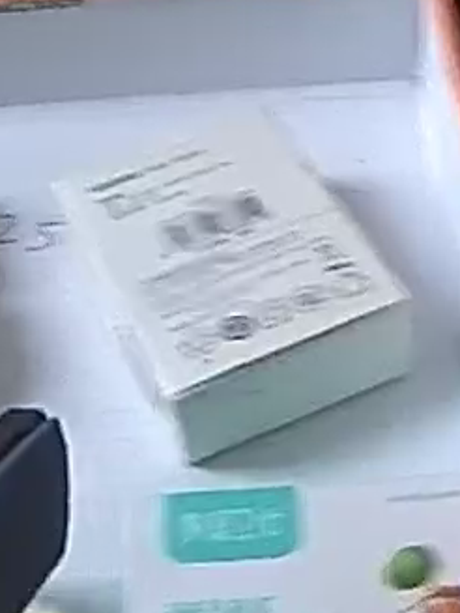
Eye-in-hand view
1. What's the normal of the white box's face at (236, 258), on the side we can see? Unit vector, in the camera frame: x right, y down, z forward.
(-0.10, -0.66, -0.75)
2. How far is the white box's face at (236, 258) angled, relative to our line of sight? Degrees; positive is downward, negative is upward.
-43
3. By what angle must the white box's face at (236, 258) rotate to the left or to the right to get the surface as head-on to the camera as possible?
Turn it 8 degrees to the right.
